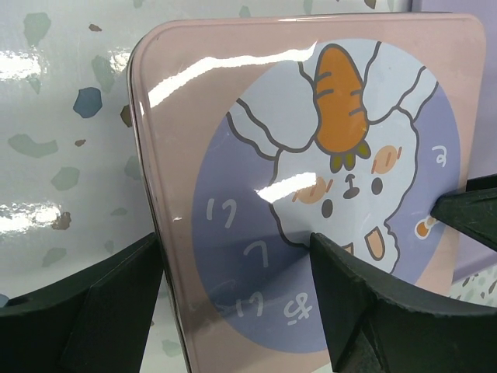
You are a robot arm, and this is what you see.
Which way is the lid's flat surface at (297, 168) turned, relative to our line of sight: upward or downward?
Down

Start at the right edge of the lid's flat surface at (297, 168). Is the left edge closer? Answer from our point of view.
Yes

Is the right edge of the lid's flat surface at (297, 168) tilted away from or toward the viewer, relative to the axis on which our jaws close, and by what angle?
22° away

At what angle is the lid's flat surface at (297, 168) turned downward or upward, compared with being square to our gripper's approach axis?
34° up

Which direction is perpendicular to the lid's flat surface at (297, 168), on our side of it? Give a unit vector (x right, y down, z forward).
[0.37, 0.22, -0.90]

